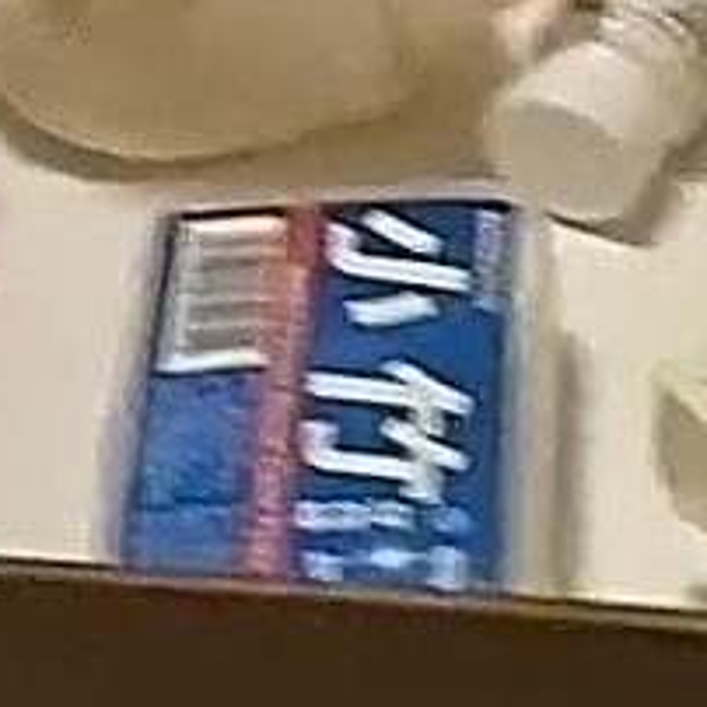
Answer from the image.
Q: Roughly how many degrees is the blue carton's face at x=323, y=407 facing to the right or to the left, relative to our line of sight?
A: 10 deg left
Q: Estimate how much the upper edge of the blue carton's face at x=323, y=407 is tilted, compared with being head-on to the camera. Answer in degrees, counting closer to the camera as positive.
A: -40
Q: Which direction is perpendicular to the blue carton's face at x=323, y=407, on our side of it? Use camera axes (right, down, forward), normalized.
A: (-0.12, -0.66, -0.74)
